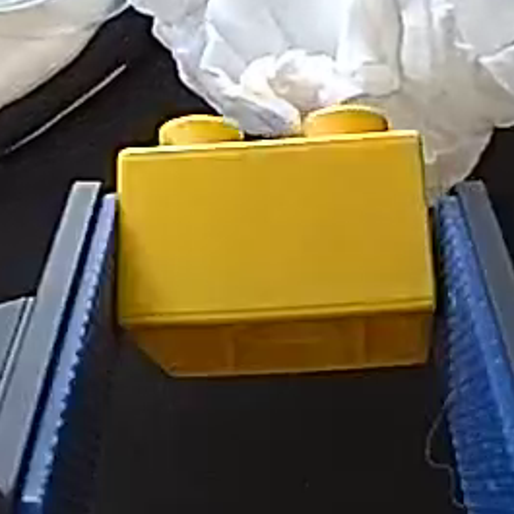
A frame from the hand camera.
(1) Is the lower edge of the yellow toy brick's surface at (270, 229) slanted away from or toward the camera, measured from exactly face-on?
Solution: toward
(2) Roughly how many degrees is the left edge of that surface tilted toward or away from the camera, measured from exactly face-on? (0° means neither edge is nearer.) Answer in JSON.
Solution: {"direction": "away", "degrees": 5}
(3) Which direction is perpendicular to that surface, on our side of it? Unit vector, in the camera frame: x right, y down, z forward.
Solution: [-0.10, -0.24, -0.97]
